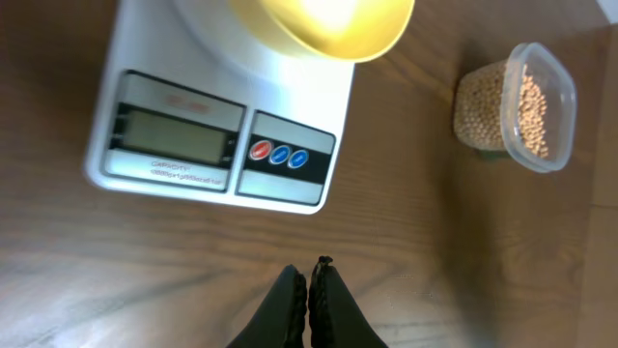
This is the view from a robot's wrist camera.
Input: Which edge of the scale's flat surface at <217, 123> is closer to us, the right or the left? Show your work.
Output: Normal (right, down, forward): x=0.54, y=0.18, z=-0.82
Result: Left
